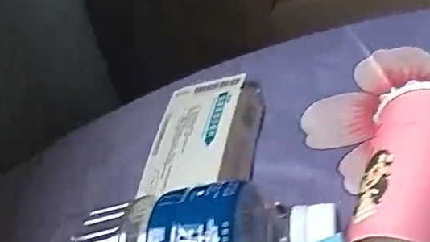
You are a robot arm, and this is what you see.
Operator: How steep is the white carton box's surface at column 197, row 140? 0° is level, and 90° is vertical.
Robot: 1 degree
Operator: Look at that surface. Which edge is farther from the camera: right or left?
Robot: Left
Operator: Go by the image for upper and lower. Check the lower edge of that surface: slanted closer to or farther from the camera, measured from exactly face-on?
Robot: Closer
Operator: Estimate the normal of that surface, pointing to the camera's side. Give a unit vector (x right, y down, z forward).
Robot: [-0.32, -0.78, -0.54]
